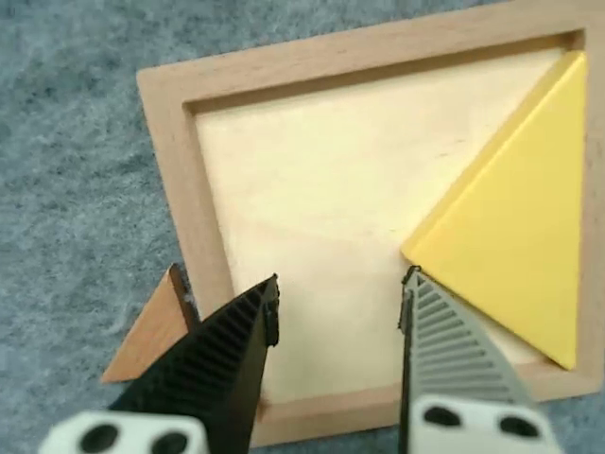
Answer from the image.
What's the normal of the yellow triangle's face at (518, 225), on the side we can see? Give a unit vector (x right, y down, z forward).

[-0.01, 0.31, -0.95]

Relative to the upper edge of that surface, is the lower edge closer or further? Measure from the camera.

further

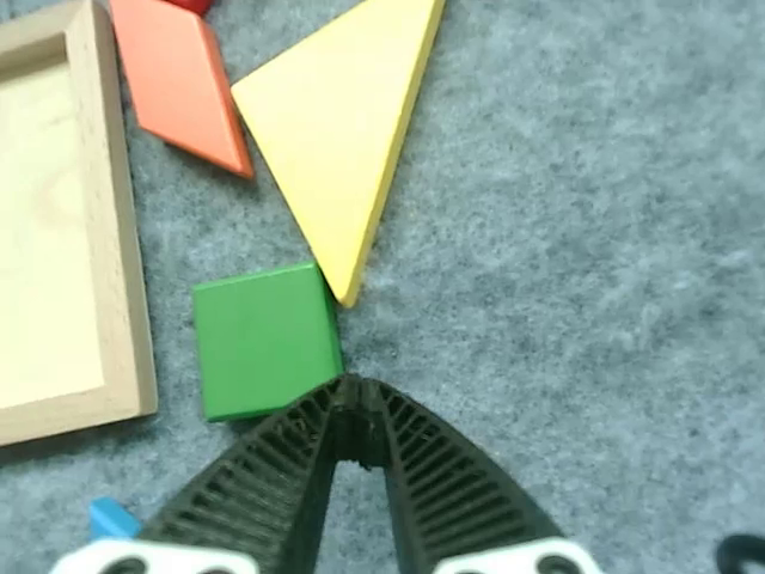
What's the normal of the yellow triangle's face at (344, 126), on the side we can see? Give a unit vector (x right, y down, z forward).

[-0.23, -0.15, -0.96]

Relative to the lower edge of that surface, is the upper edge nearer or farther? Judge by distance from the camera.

farther

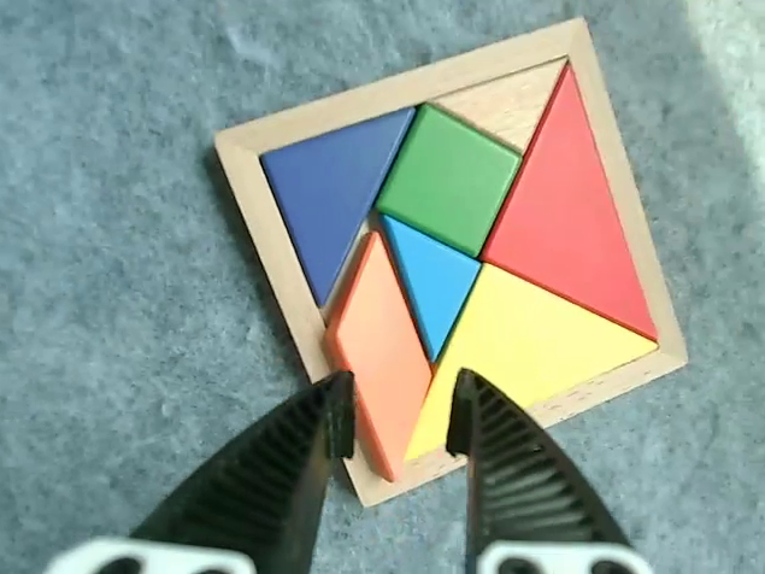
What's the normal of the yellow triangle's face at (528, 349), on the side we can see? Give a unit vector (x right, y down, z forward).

[0.18, 0.06, -0.98]

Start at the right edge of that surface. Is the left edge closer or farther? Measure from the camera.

closer

